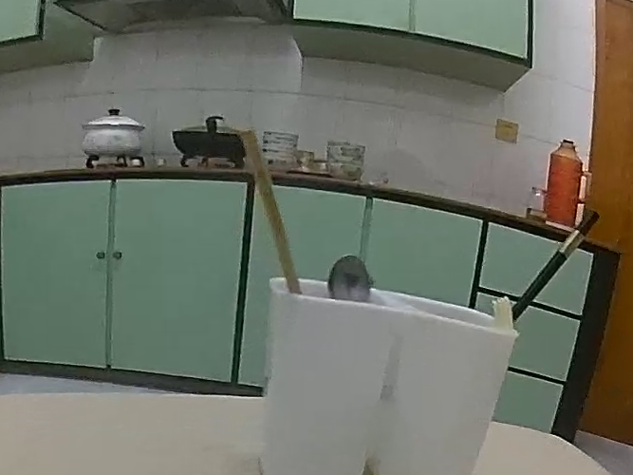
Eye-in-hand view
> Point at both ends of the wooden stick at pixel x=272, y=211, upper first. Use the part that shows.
x=246, y=129 and x=295, y=295
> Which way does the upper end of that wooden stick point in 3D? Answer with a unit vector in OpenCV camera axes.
x=-0.19, y=-0.90, z=-0.40
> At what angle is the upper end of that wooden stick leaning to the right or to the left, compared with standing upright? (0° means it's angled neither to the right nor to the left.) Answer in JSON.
{"direction": "left", "degrees": 20}
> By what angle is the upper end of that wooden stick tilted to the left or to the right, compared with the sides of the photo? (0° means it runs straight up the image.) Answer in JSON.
{"direction": "left", "degrees": 17}
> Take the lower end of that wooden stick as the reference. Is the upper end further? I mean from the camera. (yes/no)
no
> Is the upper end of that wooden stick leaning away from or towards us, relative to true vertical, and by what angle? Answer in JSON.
{"direction": "towards", "degrees": 21}
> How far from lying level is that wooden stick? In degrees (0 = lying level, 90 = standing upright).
62 degrees
